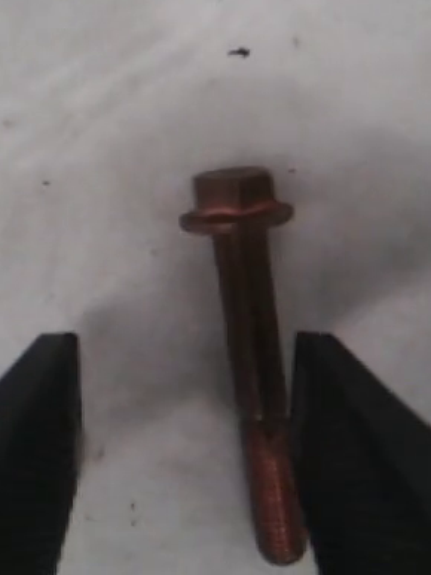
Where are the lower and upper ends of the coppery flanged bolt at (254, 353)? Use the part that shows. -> (280, 565) and (231, 168)
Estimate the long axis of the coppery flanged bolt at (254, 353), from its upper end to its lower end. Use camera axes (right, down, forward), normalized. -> x=0.12, y=0.96, z=0.24
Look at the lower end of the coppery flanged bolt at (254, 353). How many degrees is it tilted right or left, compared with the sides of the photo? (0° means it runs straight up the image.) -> Right by 7°.
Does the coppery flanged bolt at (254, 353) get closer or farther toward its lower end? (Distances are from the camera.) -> Farther.
